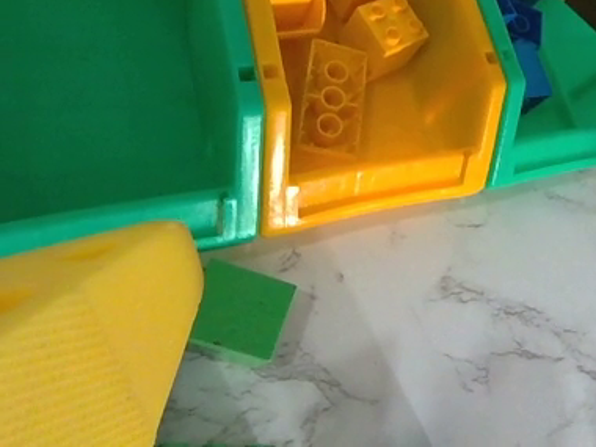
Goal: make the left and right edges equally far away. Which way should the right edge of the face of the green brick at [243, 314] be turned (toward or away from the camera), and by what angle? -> Turn it toward the camera by 10 deg
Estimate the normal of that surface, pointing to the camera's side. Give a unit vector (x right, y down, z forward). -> x=0.24, y=-0.25, z=-0.94
